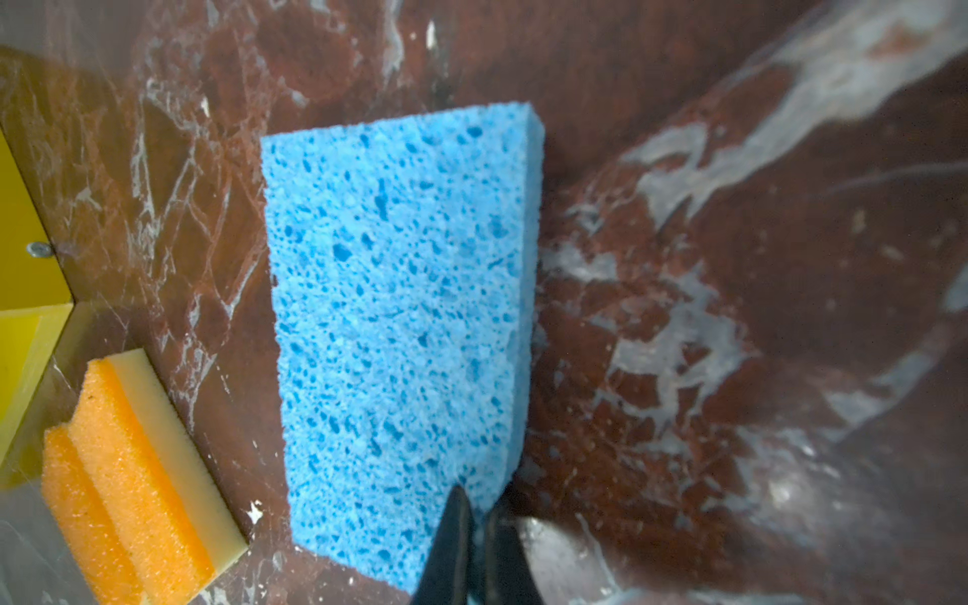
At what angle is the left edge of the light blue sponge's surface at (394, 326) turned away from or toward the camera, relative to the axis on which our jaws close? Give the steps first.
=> Normal (right, down, forward): x=-0.35, y=0.15, z=-0.93
Line between the fingertips: x=1.00, y=0.00, z=0.05
Result: 23° away.
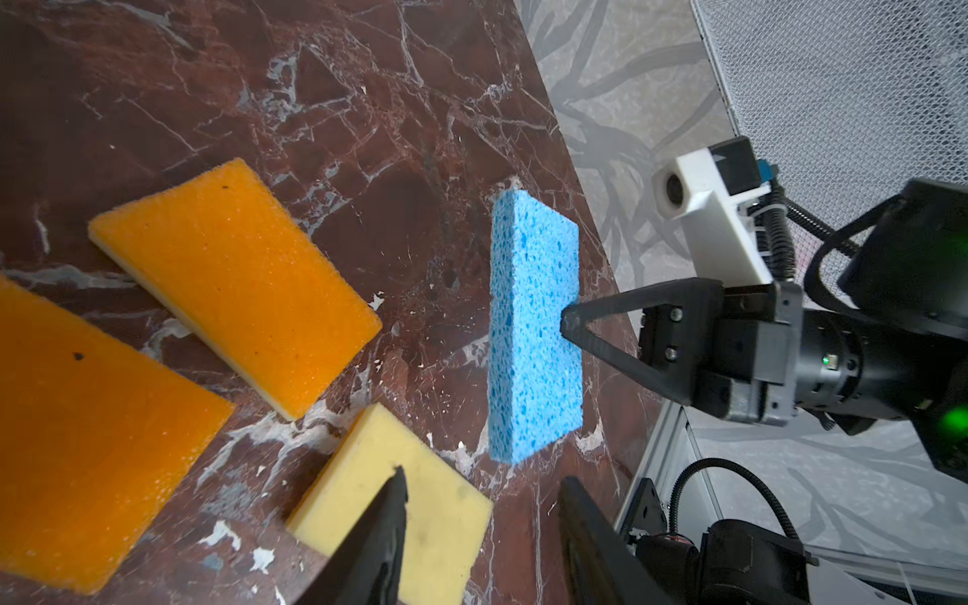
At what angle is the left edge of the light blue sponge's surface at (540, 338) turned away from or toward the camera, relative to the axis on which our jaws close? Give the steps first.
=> Normal (right, down, forward): x=0.76, y=-0.05, z=-0.64
Line between the fingertips: x=1.00, y=0.00, z=0.02
Result: 49° toward.
